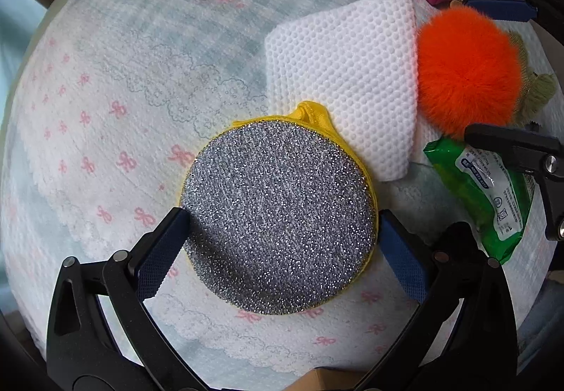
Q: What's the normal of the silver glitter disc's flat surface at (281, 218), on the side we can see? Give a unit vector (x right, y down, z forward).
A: [-0.12, 0.13, -0.98]
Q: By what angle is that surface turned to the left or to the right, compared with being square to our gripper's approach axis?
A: left by 8 degrees
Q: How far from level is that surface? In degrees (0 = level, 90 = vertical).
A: 6 degrees
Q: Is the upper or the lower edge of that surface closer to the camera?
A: upper
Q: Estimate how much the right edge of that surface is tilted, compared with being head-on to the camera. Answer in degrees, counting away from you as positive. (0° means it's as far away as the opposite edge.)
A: -7
